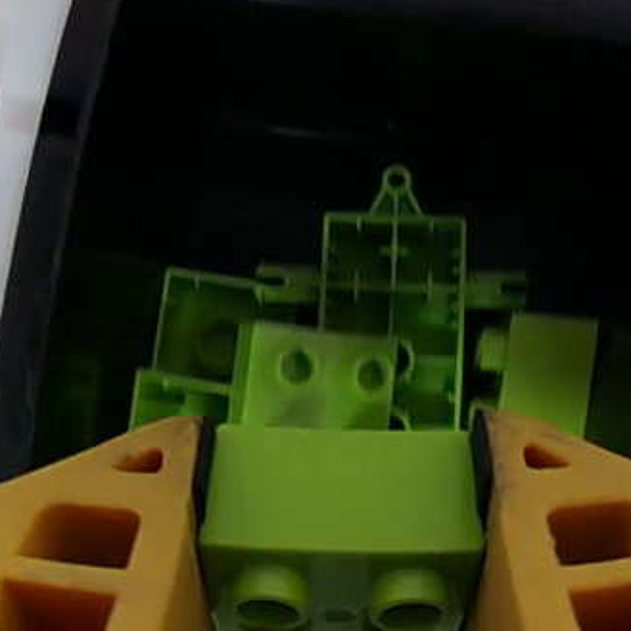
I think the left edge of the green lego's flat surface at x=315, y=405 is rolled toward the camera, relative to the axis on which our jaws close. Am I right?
Yes.
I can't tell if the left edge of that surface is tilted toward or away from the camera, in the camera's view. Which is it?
Toward.
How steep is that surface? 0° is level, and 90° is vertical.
20°.
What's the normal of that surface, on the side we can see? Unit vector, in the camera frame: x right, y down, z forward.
(0.25, -0.14, -0.96)
